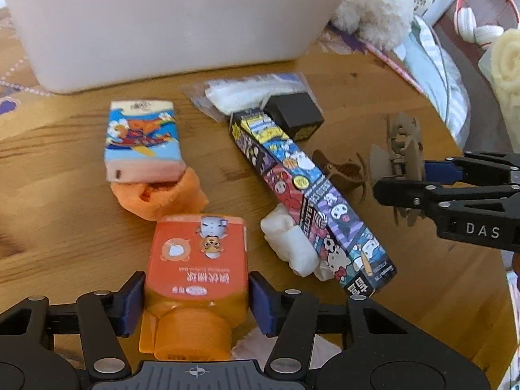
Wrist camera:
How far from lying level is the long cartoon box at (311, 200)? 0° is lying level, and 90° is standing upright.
17°.
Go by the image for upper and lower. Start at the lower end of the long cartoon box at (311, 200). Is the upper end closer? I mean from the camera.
No.
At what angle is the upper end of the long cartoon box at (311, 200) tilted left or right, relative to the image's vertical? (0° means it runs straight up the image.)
38° left.
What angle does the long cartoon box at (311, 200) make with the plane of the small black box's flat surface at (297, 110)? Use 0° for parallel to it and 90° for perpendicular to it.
15°.
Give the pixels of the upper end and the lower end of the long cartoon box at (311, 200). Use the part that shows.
(236, 113) and (377, 291)
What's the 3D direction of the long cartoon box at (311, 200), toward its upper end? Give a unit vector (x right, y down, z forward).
(-0.55, -0.73, 0.41)
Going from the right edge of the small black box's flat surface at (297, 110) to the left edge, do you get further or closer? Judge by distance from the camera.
Closer.
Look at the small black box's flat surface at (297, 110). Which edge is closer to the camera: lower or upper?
Lower.
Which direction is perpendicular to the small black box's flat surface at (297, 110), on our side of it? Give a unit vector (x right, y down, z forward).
(0.38, -0.39, -0.84)
